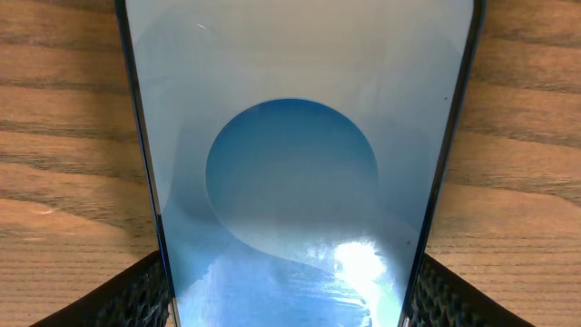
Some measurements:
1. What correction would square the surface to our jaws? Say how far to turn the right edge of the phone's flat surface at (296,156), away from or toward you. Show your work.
Normal (right, down, forward): [0.00, 0.36, -0.93]
Line between the fingertips: [1.00, 0.01, -0.01]
Result: turn it 1 degree toward me
